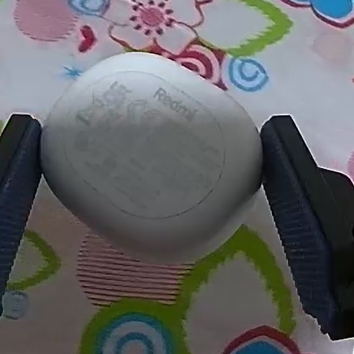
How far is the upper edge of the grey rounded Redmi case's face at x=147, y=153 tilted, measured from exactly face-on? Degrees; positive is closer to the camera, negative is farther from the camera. -17
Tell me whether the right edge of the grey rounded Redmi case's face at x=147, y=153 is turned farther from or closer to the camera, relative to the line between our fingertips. Closer.
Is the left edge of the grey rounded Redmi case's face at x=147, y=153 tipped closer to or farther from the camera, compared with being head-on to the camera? Farther.
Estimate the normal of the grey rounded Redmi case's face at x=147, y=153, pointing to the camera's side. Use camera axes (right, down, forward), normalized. x=-0.10, y=-0.24, z=-0.96
